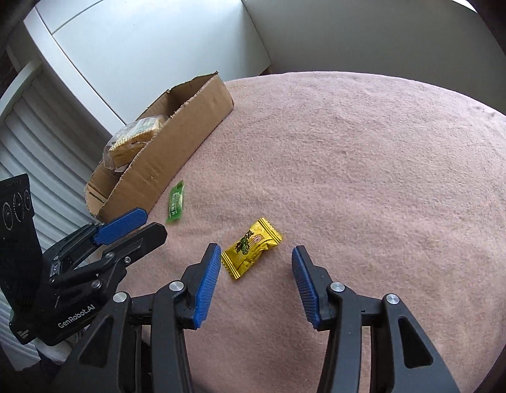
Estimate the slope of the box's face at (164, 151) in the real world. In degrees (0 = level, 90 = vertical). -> 83 deg.
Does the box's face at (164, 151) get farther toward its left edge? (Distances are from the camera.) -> No.
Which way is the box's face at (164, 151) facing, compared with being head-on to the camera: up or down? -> Down.
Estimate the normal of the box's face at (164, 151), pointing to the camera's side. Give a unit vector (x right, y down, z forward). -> [0.81, 0.34, -0.48]
